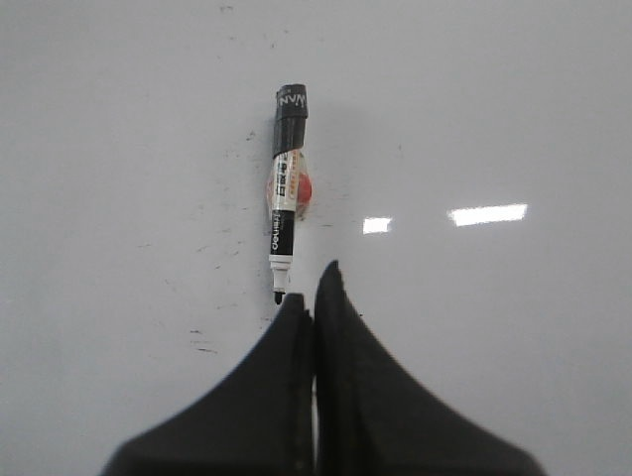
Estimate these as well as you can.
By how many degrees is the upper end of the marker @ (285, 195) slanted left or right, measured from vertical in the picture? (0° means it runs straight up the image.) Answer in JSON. {"direction": "right", "degrees": 4}
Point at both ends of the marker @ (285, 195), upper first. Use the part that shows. (293, 83) and (277, 303)
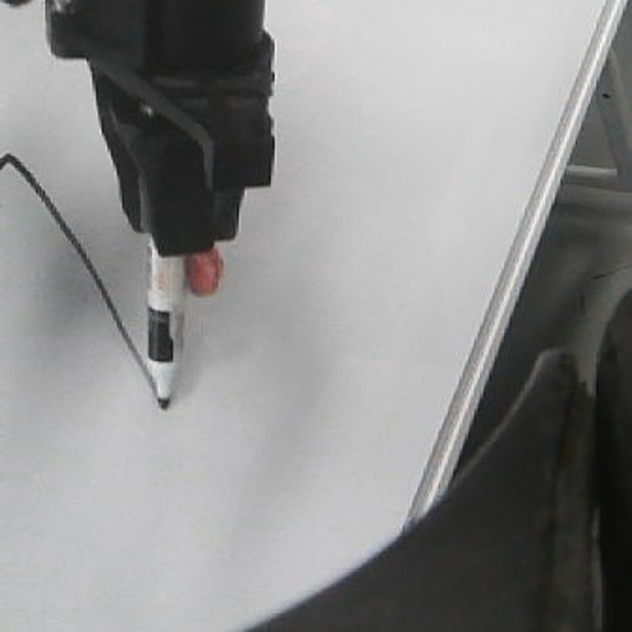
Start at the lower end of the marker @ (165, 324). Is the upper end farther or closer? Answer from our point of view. closer
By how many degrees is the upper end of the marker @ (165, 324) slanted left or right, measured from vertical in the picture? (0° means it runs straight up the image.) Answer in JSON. {"direction": "right", "degrees": 3}
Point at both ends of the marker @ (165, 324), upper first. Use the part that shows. (170, 241) and (161, 409)
